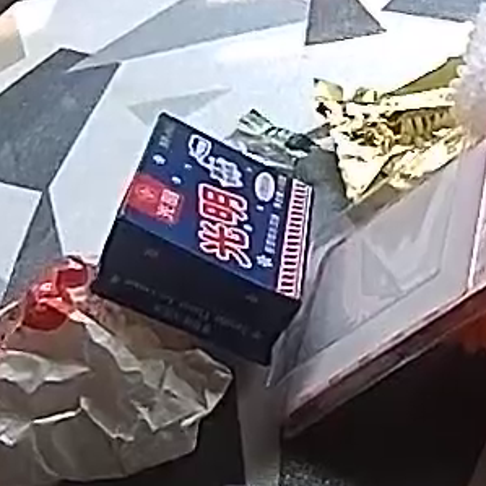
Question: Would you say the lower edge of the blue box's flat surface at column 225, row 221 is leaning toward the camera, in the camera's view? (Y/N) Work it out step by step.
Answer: Normal (right, down, forward): (0.42, -0.71, -0.57)
Result: Y

